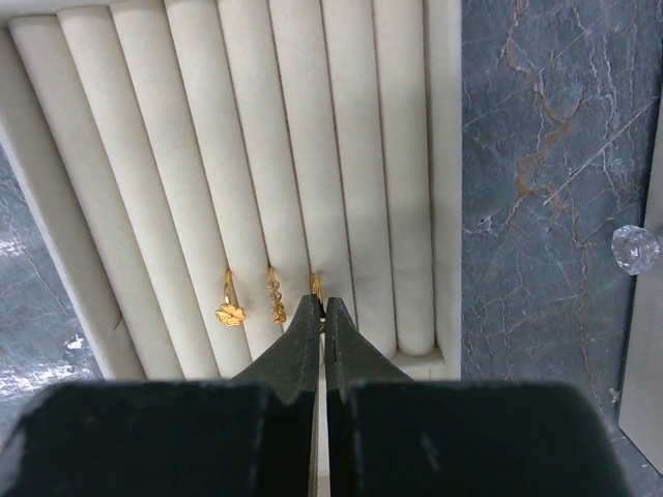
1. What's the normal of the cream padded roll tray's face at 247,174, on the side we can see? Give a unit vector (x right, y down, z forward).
x=0.06, y=0.39, z=-0.92
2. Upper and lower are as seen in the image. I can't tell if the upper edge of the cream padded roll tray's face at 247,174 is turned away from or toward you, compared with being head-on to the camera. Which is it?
toward me
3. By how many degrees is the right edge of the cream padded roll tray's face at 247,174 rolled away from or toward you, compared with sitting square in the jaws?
3 degrees away from me
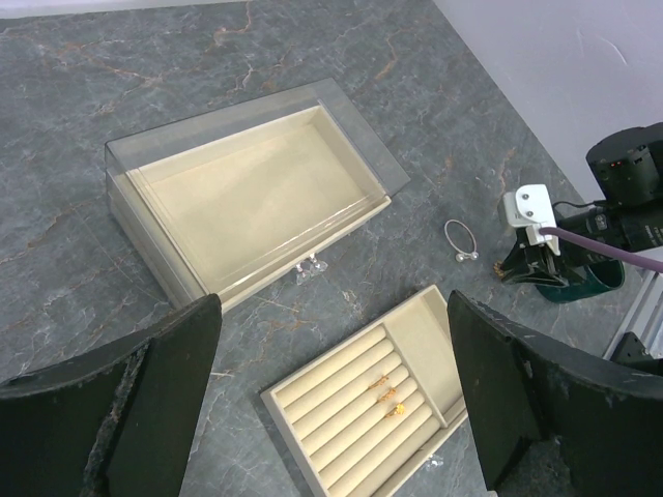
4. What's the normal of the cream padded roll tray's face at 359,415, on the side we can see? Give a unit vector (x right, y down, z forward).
x=0.41, y=-0.38, z=-0.83
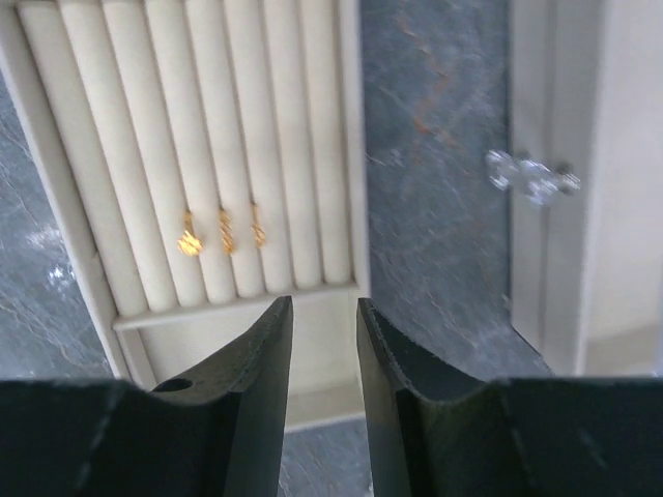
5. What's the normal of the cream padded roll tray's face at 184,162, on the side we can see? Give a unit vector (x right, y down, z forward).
x=0.19, y=0.37, z=-0.91
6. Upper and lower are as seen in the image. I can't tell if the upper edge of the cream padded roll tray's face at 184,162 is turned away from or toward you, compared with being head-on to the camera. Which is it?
toward me
